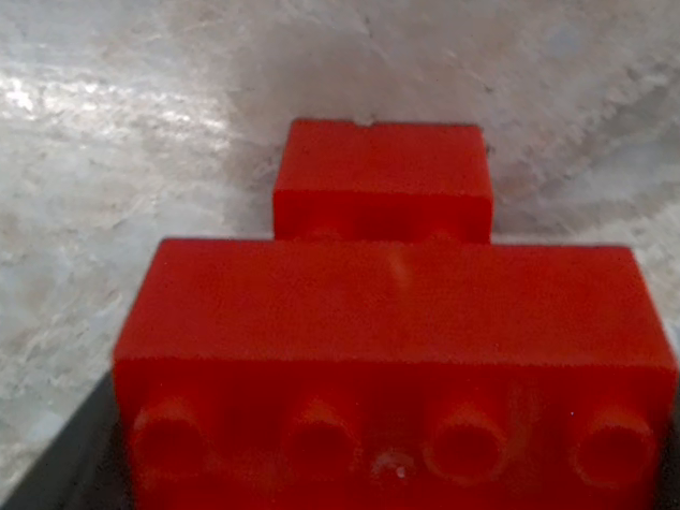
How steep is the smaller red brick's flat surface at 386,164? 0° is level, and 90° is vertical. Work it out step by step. Normal (right, down, forward): [-0.02, -0.74, -0.67]
Up: [-0.07, 0.60, -0.79]
Result: 85 degrees
